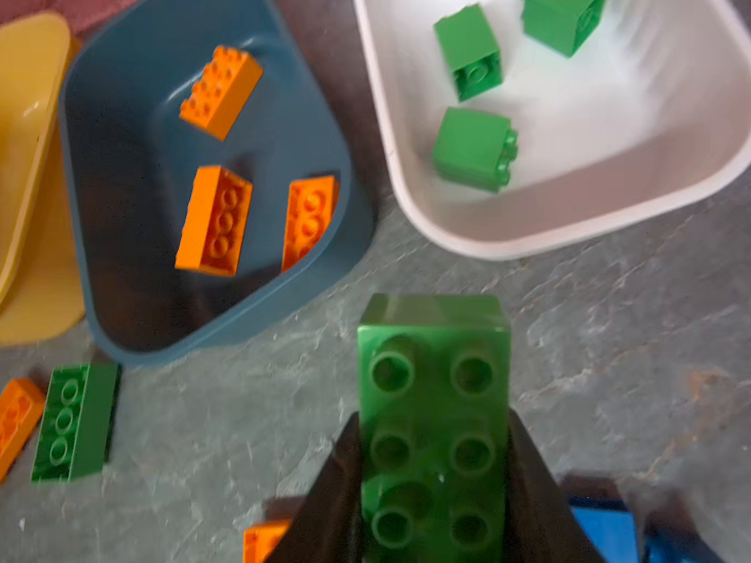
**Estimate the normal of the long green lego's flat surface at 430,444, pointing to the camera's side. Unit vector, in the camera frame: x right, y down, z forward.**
x=-0.11, y=0.22, z=-0.97

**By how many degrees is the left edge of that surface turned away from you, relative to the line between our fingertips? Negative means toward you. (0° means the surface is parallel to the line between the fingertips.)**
0

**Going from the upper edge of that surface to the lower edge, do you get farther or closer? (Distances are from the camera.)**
Farther.

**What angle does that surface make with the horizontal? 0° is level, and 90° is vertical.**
26°.

